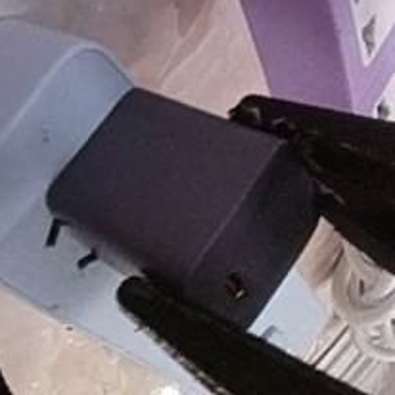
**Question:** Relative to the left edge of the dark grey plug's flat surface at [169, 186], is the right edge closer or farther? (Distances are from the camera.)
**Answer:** Closer

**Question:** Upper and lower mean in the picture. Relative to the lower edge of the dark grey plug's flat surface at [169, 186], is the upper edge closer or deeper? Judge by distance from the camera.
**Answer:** Deeper

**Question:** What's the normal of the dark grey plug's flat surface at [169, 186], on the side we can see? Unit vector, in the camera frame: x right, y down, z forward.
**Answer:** (-0.37, -0.46, -0.81)

